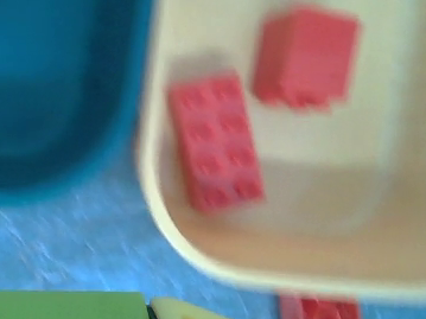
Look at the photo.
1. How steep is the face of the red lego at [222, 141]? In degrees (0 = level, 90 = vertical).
5 deg
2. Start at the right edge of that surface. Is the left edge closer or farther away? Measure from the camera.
closer
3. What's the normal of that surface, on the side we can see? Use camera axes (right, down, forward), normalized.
[0.31, 0.05, -0.95]
